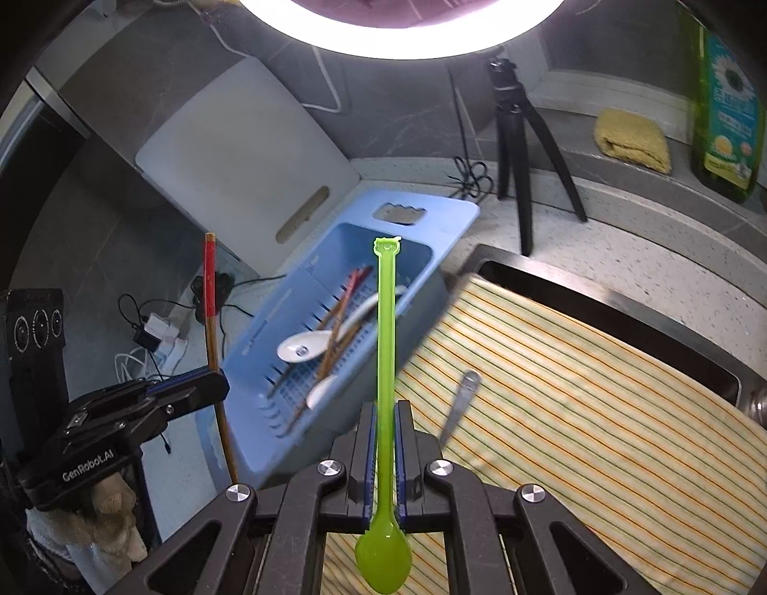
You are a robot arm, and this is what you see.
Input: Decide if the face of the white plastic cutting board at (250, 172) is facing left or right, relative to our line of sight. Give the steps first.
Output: Normal (right, down, forward): (0.58, 0.30, -0.76)
Result: right
